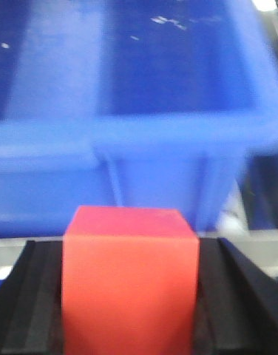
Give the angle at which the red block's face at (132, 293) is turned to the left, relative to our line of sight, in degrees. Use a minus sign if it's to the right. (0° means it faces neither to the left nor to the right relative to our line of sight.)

-3

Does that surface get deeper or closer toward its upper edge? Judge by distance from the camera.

closer

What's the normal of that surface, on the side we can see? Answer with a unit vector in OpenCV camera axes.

(0.07, 0.22, -0.97)

